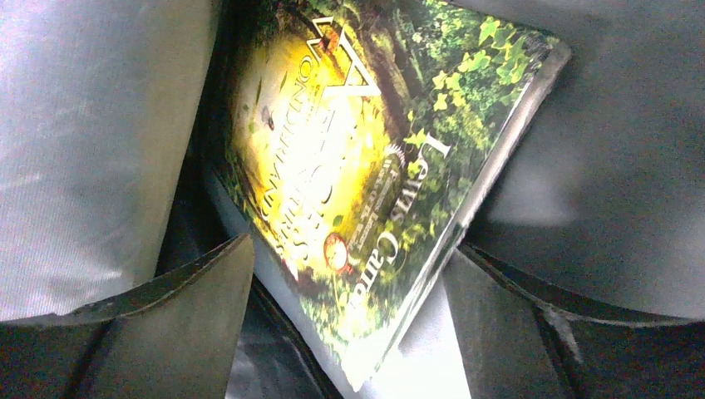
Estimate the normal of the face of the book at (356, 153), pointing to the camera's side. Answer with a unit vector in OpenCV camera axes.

[-0.67, 0.04, -0.74]

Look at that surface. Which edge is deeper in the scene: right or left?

left

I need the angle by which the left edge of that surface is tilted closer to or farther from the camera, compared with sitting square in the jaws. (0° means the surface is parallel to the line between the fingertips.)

farther by 42 degrees

